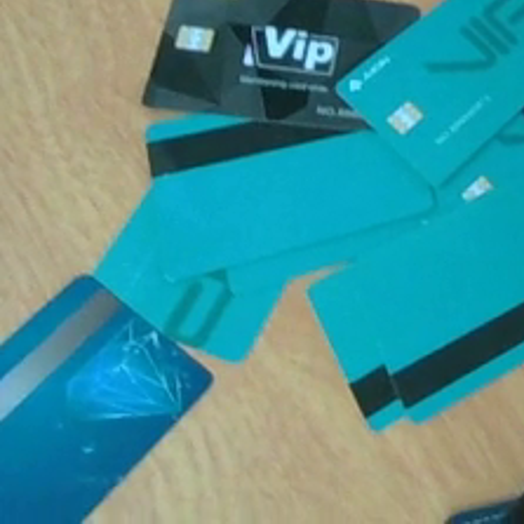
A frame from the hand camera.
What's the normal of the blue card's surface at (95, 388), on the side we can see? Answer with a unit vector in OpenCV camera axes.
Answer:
(-0.01, -0.16, -0.99)
